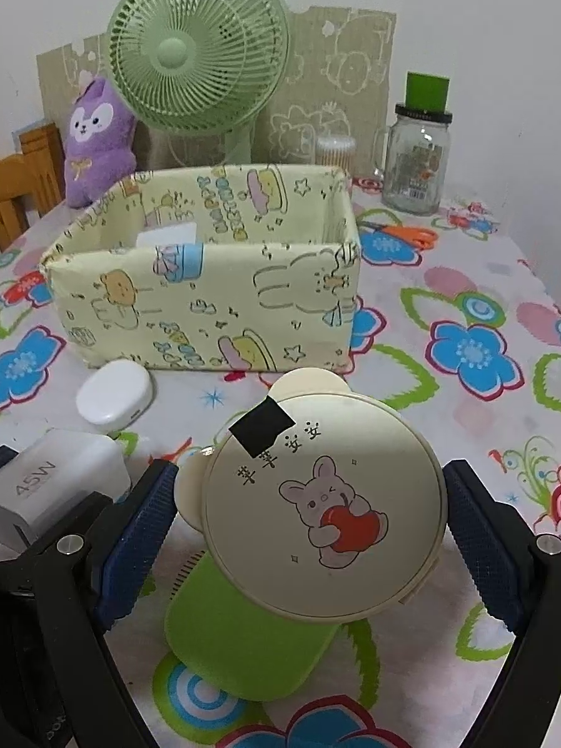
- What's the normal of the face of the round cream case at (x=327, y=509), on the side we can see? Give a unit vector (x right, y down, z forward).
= x=-0.09, y=-0.52, z=-0.85
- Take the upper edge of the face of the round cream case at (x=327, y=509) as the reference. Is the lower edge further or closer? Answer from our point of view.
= closer
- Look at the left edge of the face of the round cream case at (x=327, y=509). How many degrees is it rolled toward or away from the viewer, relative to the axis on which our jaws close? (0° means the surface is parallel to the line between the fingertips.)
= away from the viewer by 1°
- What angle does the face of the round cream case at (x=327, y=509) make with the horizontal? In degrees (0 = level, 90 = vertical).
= 12°
